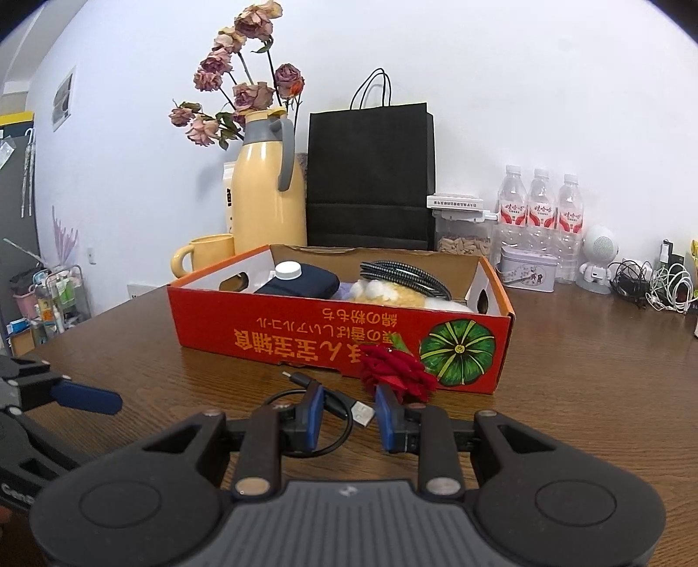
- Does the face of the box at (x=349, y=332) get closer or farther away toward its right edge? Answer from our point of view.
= closer
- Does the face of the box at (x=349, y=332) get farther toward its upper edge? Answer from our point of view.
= no
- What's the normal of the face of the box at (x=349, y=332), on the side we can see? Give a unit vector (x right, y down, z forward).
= [-0.28, 0.33, -0.90]
